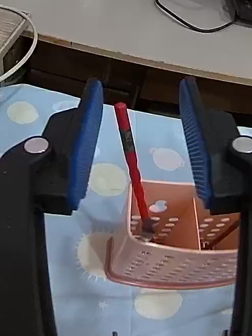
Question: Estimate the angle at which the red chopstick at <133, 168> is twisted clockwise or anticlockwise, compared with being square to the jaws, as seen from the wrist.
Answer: 10° anticlockwise.

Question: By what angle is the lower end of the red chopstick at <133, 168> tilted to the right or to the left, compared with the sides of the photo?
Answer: 13° right.

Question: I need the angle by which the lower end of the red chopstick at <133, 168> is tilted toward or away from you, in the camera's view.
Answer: 39° away.

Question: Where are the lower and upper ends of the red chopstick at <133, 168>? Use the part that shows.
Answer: <149, 233> and <119, 102>

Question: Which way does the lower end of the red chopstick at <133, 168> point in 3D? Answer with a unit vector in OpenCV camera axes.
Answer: [0.18, 0.78, 0.60]

